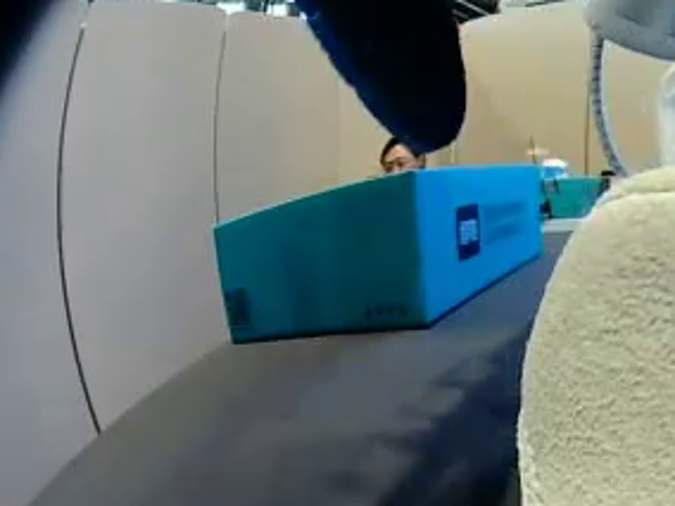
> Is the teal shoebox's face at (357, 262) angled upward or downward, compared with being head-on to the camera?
Downward
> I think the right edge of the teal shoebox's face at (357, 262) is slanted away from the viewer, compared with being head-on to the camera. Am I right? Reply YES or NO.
NO
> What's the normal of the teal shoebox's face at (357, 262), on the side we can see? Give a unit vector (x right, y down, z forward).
[-0.60, 0.23, -0.76]
